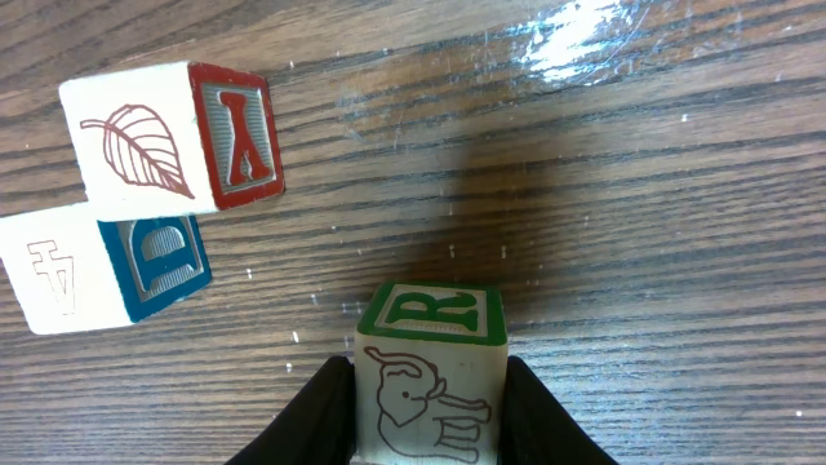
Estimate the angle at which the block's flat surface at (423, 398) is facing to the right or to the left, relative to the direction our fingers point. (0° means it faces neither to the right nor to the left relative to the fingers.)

left by 7 degrees

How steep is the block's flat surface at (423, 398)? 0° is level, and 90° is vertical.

9 degrees

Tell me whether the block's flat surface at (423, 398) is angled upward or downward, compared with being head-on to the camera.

down

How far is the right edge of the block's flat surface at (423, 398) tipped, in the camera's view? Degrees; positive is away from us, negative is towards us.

-6

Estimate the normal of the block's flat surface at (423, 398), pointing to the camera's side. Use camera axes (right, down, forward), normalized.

(-0.12, 0.10, -0.99)

